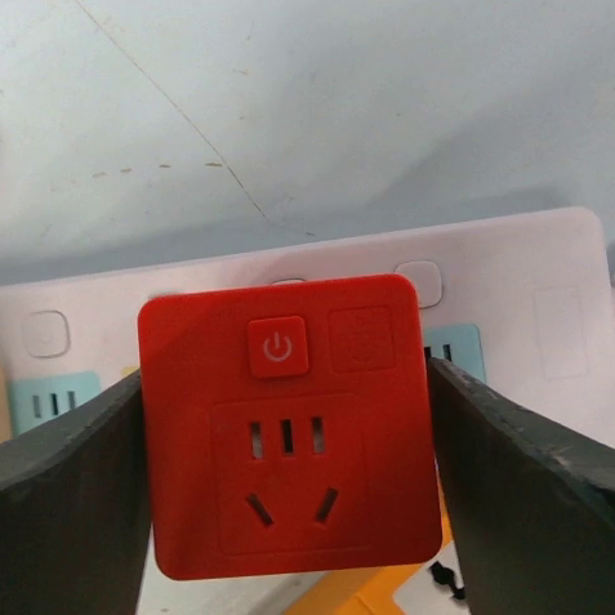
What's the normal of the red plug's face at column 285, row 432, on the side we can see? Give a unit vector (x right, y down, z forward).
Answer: x=-0.01, y=-0.07, z=-1.00
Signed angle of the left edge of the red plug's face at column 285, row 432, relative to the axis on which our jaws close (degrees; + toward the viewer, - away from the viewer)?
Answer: -1
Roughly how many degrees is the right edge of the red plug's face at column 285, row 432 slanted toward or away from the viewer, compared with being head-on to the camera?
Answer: Toward by 3°.
